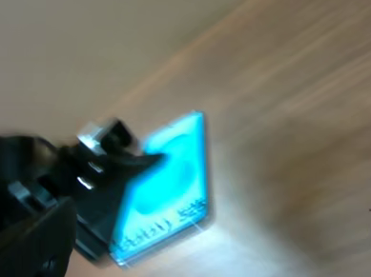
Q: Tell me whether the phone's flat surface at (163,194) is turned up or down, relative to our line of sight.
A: Up.
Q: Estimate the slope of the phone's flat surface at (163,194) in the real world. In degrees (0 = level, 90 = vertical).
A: 34 degrees.
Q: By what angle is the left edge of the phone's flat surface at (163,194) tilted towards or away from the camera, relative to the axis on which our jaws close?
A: 31 degrees away.
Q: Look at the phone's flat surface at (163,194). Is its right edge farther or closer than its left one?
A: Closer.
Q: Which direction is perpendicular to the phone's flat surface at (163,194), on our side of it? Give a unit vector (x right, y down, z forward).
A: x=-0.57, y=-0.70, z=-0.43
